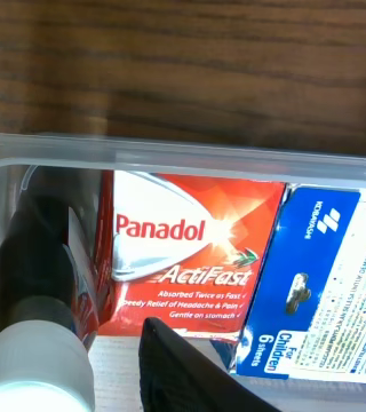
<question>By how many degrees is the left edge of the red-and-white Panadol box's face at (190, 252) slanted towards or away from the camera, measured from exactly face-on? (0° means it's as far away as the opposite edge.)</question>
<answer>25° towards</answer>
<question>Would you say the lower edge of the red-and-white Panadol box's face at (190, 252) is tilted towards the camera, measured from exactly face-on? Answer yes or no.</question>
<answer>No</answer>
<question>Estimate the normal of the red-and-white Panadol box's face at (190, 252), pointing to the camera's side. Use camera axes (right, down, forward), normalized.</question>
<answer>x=0.39, y=0.28, z=-0.88</answer>
